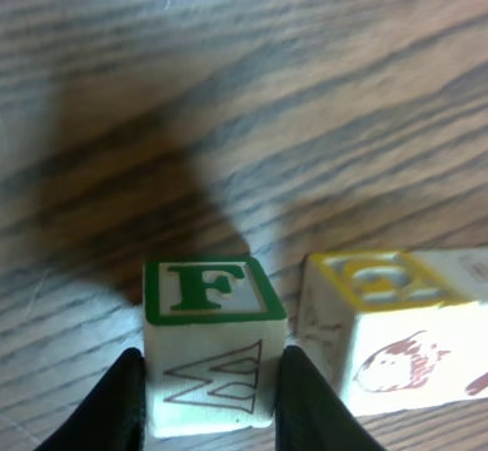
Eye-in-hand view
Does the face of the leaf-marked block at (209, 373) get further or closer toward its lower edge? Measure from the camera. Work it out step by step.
Normal (right, down, forward): (0.18, 0.27, -0.95)
Result: further
